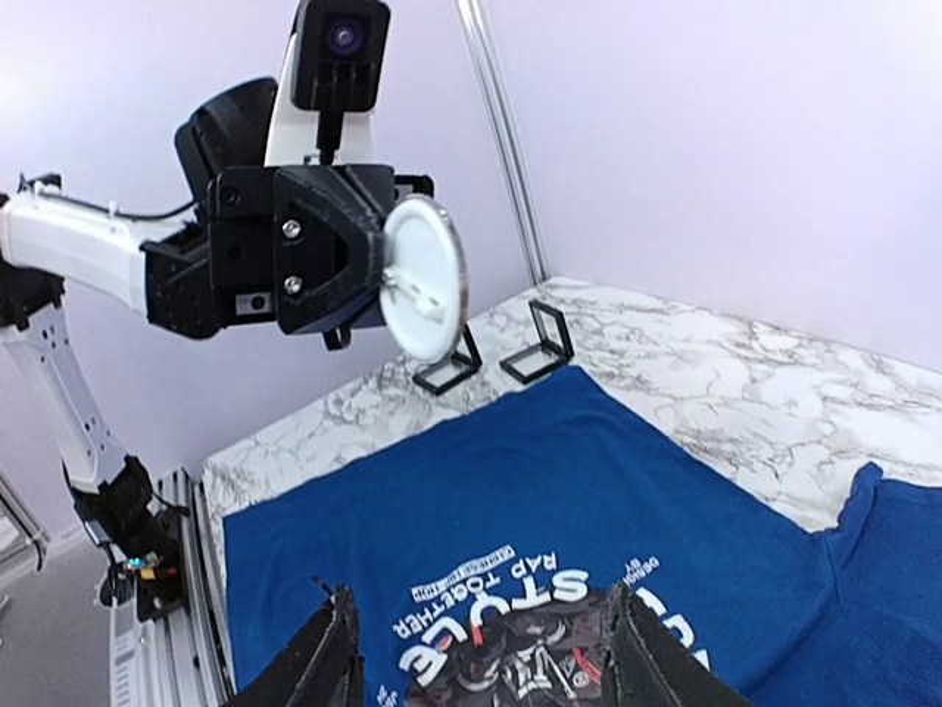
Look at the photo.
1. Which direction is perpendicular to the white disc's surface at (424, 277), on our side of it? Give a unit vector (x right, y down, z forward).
(-0.78, 0.15, -0.61)
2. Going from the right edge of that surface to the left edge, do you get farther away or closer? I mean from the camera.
farther away
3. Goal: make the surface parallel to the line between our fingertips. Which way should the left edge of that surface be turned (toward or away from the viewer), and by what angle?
turn it 51 degrees toward the viewer
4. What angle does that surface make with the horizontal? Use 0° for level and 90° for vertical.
71 degrees
